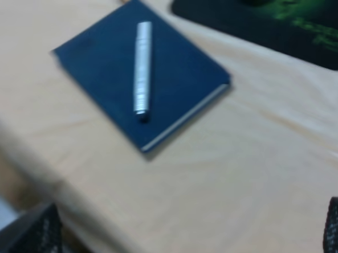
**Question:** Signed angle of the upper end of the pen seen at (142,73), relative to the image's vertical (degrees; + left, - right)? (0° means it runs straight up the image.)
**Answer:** -2

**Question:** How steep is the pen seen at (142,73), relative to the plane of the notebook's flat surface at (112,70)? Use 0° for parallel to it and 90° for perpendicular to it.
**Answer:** 2 deg

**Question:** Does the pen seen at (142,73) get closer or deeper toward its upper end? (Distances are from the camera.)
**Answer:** Deeper

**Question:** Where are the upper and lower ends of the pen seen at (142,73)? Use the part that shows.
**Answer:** (144,21) and (141,121)

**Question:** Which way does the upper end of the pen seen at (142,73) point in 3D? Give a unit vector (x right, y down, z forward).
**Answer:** [-0.01, -0.85, 0.53]

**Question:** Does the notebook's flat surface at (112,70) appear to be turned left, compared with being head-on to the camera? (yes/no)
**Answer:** Yes

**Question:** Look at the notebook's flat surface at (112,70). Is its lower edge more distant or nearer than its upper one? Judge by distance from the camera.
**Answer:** Nearer

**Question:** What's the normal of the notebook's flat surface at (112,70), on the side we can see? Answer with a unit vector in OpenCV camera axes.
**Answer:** [-0.08, -0.49, -0.87]

